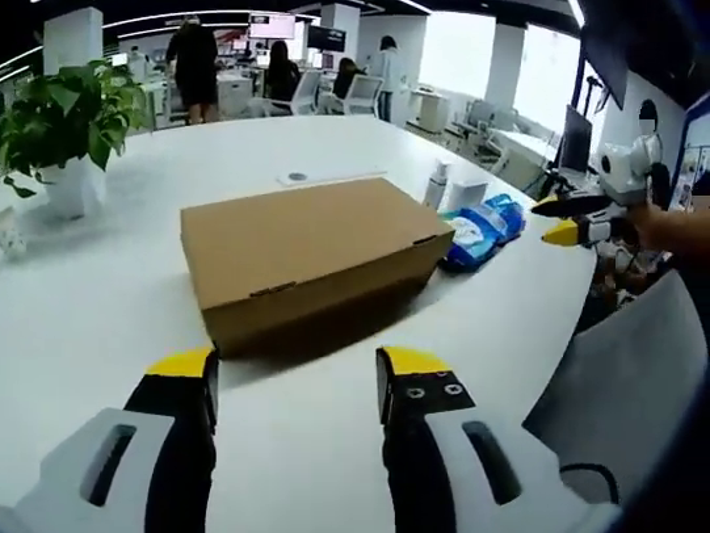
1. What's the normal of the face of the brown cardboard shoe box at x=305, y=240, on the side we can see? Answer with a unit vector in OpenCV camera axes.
x=0.17, y=-0.72, z=-0.68
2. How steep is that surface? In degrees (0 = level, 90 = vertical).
2 degrees.
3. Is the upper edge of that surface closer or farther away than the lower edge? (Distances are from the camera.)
Farther away.
